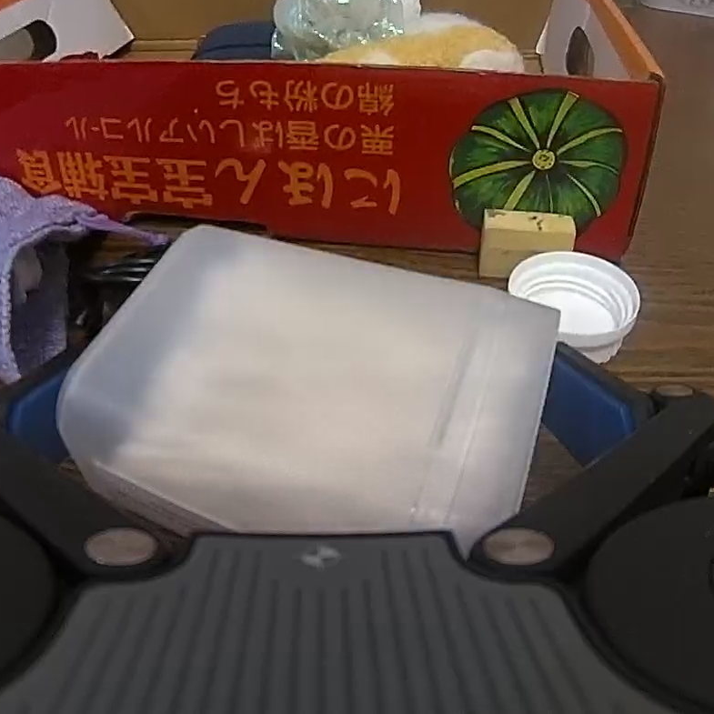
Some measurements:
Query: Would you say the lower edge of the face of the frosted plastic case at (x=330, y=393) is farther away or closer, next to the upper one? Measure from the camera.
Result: closer
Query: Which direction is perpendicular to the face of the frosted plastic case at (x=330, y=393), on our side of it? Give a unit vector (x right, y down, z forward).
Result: [0.00, -0.64, -0.77]
